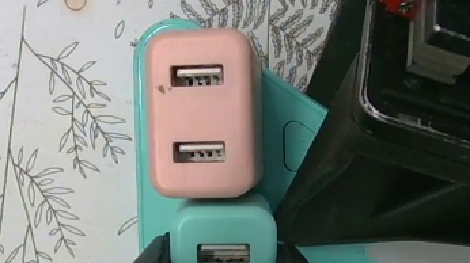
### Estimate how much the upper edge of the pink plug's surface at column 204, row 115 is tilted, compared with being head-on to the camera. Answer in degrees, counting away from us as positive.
5

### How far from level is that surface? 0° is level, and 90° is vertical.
5 deg.

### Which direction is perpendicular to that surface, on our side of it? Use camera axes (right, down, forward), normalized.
(0.04, -0.06, -1.00)

